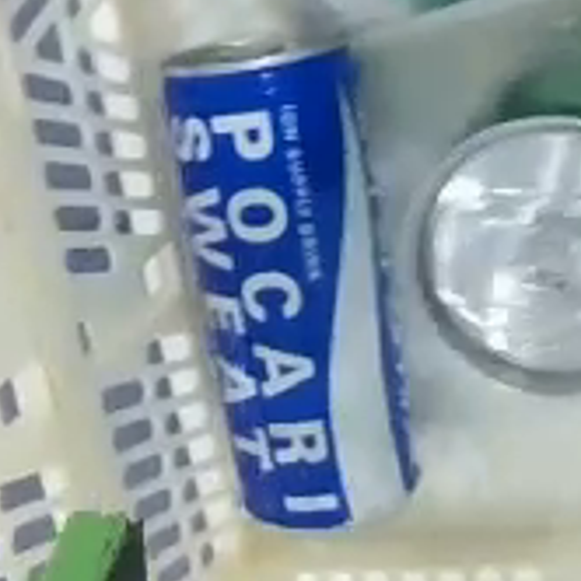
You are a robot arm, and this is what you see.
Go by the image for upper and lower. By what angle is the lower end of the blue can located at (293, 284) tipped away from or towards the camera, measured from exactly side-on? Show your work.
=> Ends: lower (338, 528); upper (251, 40)
Axis, upper to lower (right, down, forward): (0.17, 0.92, 0.35)
Result: away by 21°
